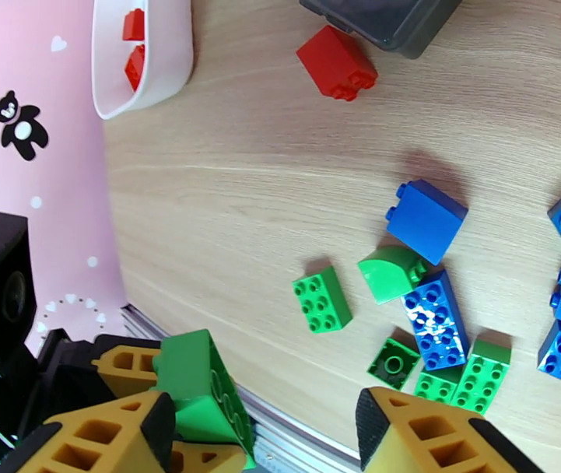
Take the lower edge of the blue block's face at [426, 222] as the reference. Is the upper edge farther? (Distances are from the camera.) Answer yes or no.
No

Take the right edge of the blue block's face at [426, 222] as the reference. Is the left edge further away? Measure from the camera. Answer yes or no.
Yes

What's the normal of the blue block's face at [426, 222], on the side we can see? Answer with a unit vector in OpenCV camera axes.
[-0.63, 0.25, -0.74]

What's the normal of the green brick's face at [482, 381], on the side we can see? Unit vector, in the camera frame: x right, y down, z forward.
[-0.66, 0.22, -0.72]

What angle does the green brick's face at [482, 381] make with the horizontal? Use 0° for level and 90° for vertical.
2°

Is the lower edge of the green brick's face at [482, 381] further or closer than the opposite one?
Further

